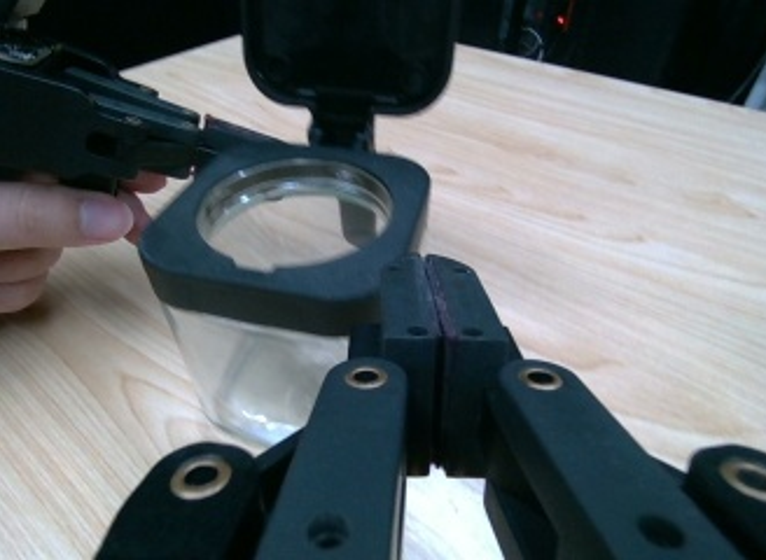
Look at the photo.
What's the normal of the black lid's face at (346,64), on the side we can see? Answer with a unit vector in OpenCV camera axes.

[-0.06, 0.60, -0.80]

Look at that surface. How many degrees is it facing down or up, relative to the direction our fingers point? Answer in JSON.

{"direction": "down", "degrees": 20}

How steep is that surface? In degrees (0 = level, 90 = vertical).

86°

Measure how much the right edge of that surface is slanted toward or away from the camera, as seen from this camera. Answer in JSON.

{"direction": "toward", "degrees": 7}

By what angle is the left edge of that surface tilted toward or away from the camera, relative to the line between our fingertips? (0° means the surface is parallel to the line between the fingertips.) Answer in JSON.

{"direction": "away", "degrees": 4}

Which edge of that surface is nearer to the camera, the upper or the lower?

Upper

